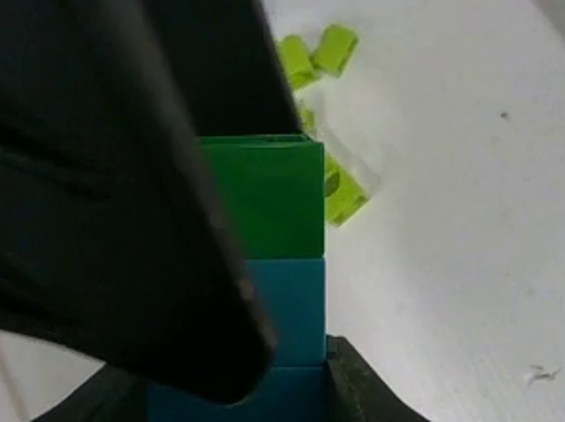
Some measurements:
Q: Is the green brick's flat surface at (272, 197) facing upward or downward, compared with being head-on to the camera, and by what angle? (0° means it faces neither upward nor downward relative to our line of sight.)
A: downward by 6 degrees
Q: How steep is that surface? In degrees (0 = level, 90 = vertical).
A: 22 degrees
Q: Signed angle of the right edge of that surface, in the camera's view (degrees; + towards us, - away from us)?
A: 0
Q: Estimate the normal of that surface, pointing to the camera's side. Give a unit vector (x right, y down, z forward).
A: [0.01, 0.11, -0.99]
